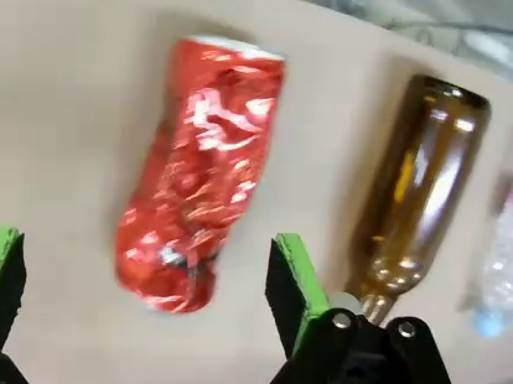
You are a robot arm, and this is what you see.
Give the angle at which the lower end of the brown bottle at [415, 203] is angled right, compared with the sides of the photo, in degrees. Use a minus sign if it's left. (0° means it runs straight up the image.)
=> -22
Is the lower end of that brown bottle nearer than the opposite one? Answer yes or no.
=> No
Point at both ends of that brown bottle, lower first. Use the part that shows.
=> [361, 316] and [455, 84]
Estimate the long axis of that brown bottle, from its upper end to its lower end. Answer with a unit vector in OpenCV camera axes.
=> x=-0.29, y=0.89, z=0.35
